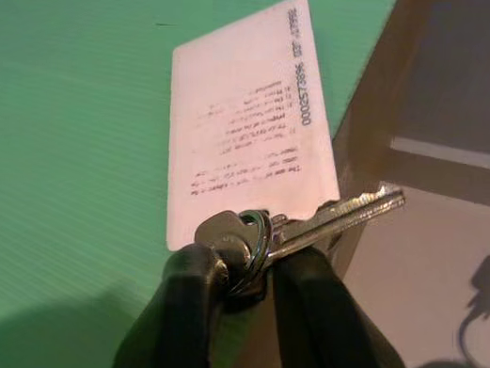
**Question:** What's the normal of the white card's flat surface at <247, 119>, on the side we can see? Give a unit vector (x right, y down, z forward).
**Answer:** [-0.38, -0.46, -0.80]

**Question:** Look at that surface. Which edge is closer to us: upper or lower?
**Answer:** the lower edge

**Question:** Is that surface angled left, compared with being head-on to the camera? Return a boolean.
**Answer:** true

